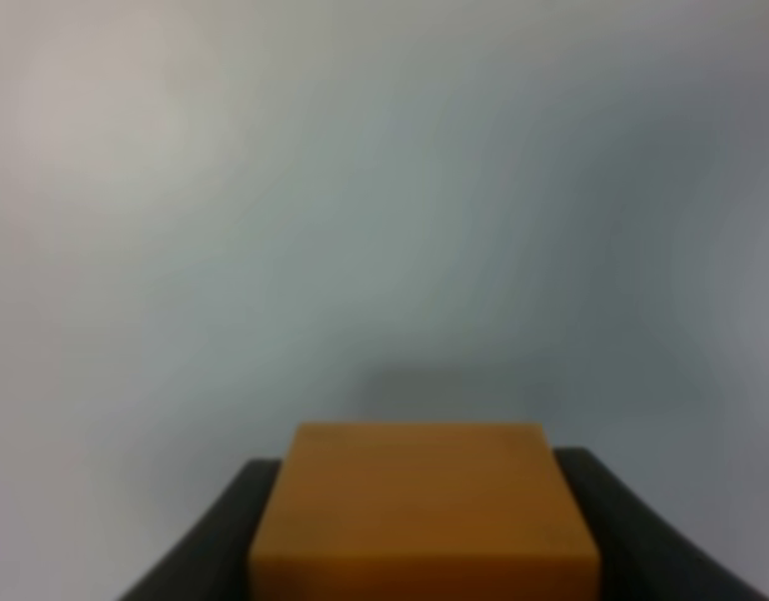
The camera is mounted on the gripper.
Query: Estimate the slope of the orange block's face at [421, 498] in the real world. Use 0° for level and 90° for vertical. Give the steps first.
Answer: Normal (right, down, forward): x=0.04, y=-0.95, z=-0.32
Up: x=0.05, y=0.24, z=-0.97
Result: 85 deg
